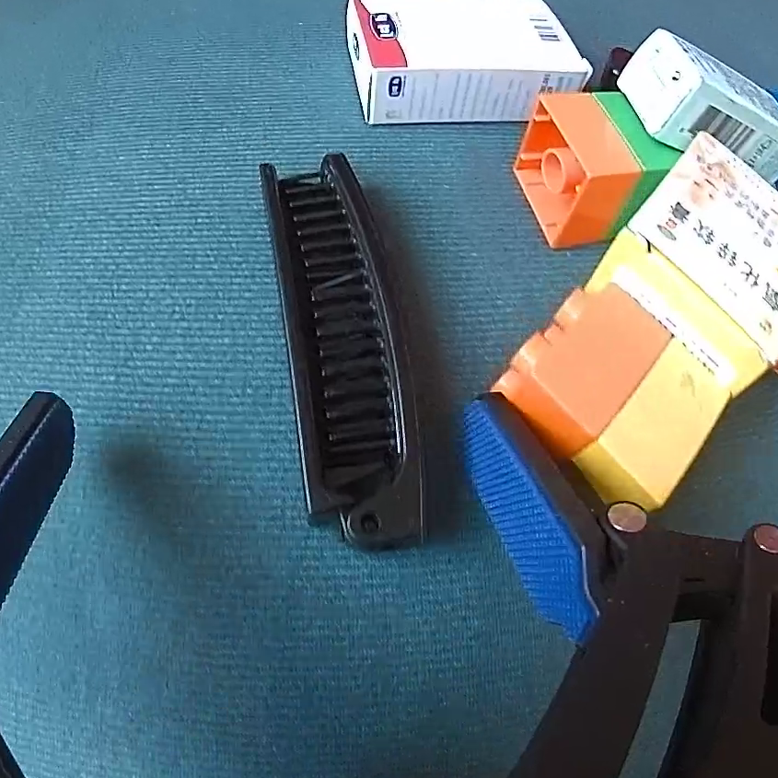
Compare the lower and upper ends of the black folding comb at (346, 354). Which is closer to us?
lower
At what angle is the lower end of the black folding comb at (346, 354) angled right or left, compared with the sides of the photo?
8° right
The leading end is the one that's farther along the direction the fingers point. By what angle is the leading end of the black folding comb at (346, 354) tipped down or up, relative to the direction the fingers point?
39° up
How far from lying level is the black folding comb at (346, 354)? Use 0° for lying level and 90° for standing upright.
2°
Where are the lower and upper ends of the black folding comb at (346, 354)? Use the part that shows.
(371, 553) and (315, 154)
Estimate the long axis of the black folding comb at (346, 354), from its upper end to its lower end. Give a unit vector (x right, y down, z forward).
x=0.16, y=0.93, z=-0.33
